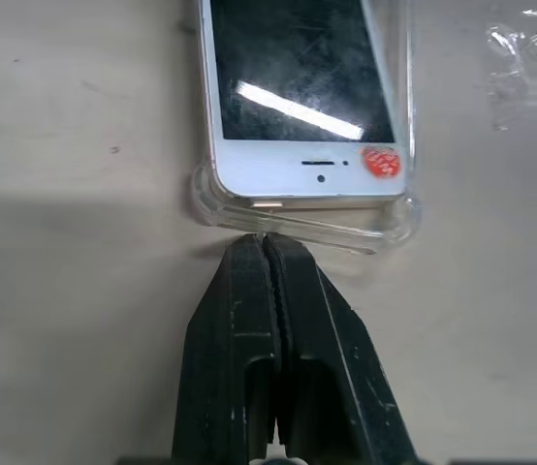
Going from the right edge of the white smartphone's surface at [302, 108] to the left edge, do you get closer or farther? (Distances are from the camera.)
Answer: closer
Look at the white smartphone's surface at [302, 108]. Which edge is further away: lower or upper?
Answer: upper
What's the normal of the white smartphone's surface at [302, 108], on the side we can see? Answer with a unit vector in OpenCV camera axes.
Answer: [0.32, -0.30, -0.90]
